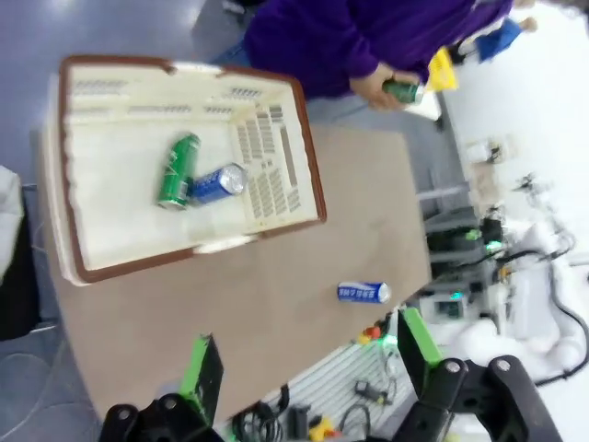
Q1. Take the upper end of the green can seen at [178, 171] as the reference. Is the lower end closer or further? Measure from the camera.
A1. Closer.

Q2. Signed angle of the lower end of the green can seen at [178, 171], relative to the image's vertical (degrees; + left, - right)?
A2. 15

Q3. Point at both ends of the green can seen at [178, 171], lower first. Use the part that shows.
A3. [169, 209] and [189, 133]

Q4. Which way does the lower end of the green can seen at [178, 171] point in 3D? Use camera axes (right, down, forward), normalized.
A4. (-0.14, 0.95, -0.26)

